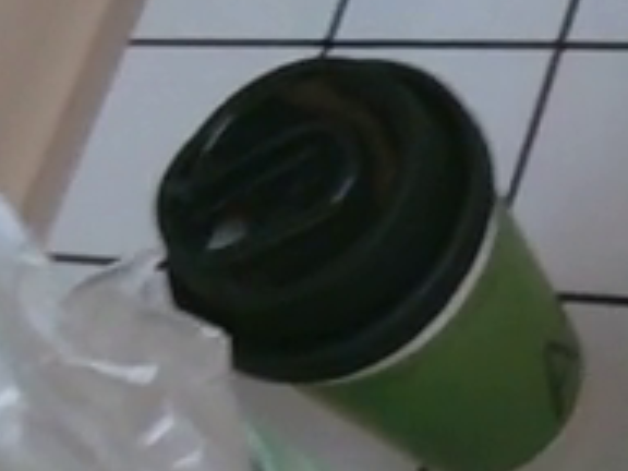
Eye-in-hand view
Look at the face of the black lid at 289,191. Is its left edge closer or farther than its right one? Farther.
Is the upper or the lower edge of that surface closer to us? Lower.
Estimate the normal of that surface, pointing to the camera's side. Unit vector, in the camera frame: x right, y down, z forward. [-0.47, -0.51, -0.72]
